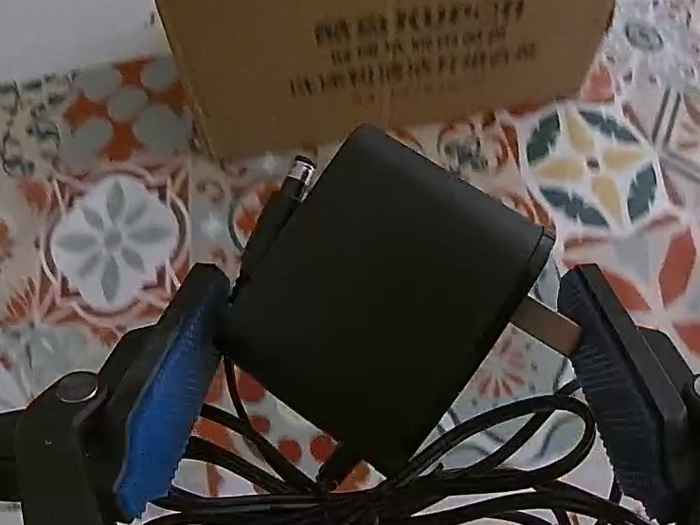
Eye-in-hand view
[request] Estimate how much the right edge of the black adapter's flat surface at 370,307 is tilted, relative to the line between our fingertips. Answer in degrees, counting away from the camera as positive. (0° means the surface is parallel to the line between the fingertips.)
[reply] -6
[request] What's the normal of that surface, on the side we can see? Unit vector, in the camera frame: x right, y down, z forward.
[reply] x=-0.16, y=-0.02, z=-0.99
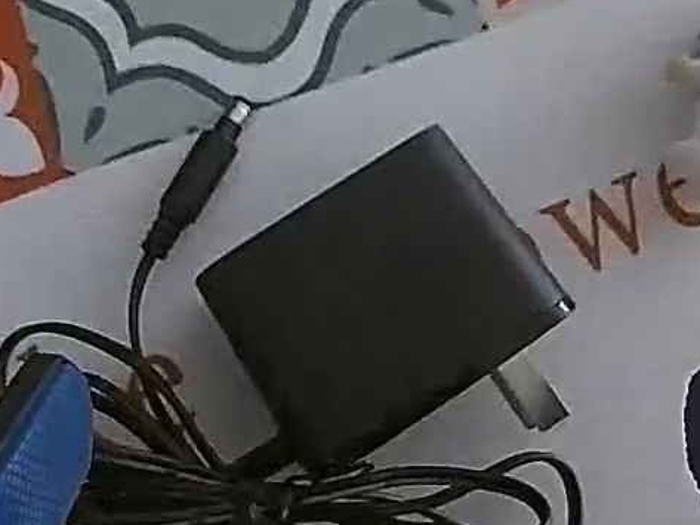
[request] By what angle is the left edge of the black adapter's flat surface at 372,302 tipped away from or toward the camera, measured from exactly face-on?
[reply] toward the camera by 2°
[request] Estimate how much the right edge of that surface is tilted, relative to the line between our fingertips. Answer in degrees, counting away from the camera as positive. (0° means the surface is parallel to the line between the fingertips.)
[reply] 2
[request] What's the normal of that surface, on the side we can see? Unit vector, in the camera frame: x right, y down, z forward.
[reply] x=0.01, y=-0.17, z=-0.99
